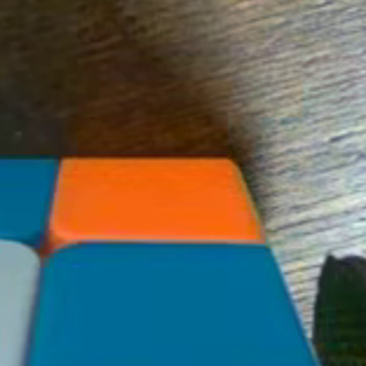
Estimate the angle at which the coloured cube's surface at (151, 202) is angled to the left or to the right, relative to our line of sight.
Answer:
To the right by 4 degrees.
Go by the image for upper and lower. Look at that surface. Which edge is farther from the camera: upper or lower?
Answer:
The upper edge.
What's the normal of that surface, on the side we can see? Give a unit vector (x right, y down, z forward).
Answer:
[0.04, -0.92, -0.38]
